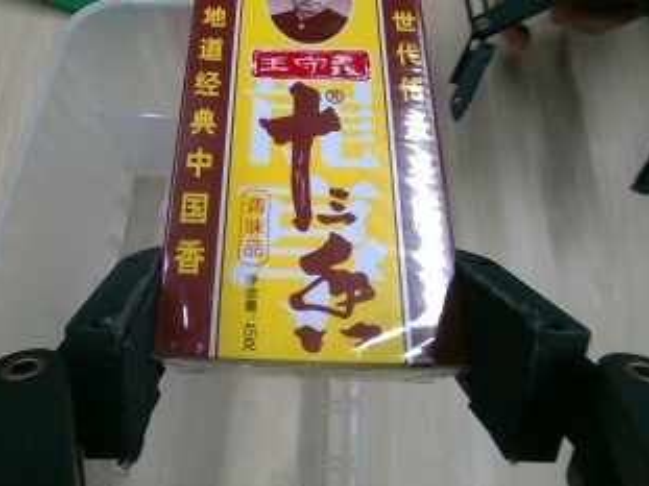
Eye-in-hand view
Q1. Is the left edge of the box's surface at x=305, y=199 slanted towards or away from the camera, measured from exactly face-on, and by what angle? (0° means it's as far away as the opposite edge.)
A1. towards by 4°

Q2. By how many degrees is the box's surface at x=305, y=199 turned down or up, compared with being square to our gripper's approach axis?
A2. up by 37°

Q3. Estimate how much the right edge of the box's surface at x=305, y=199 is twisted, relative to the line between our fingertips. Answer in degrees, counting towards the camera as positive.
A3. 1

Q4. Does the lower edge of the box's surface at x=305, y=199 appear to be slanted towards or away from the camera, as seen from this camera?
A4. towards

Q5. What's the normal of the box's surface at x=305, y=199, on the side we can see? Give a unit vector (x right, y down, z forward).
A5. [0.10, -0.35, -0.93]

